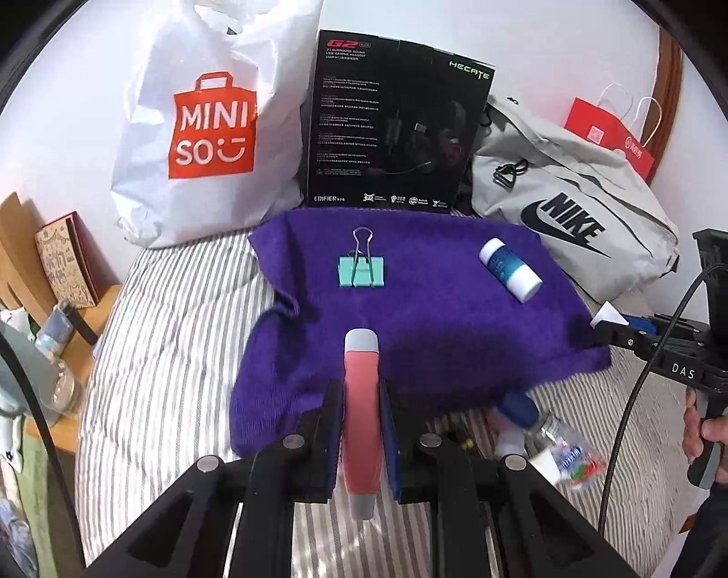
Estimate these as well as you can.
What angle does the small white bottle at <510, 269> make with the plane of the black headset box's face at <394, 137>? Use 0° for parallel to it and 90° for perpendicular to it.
70°
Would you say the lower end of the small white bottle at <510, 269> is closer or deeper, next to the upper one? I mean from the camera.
Closer
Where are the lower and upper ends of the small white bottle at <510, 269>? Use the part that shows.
<534, 295> and <484, 245>
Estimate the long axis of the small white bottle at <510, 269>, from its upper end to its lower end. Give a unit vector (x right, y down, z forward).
x=0.48, y=0.68, z=-0.55
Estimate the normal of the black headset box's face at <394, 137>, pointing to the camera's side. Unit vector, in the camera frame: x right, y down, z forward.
x=0.17, y=0.72, z=-0.67
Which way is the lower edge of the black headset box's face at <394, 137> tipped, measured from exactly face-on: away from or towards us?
Away
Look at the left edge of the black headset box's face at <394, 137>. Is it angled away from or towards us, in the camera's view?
Towards
